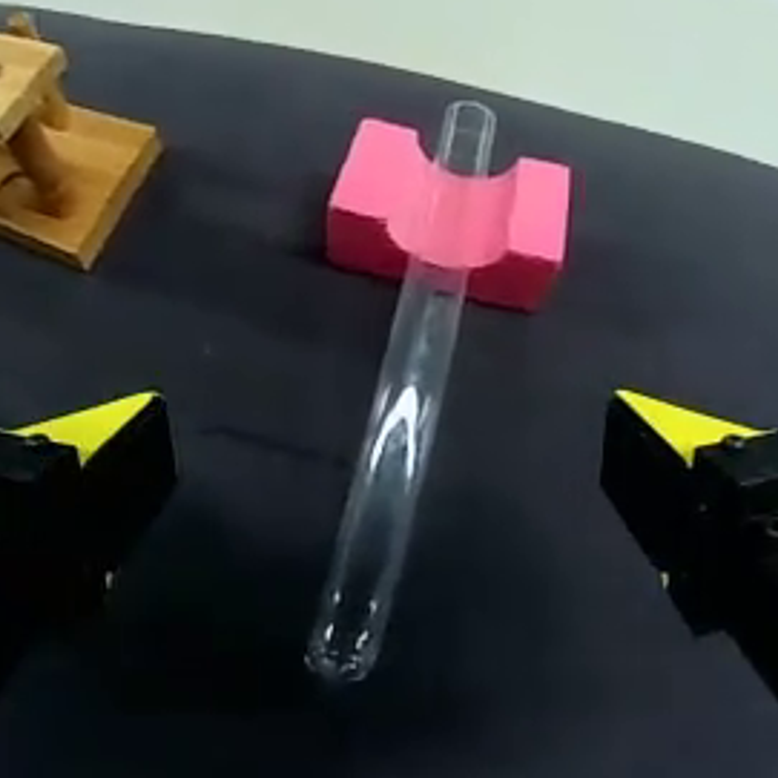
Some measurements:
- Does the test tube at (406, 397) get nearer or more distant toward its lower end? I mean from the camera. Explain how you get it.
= Ends: lower (340, 686); upper (466, 100)
Axis, upper to lower (right, down, forward): (-0.21, 0.97, -0.12)
Result: Nearer
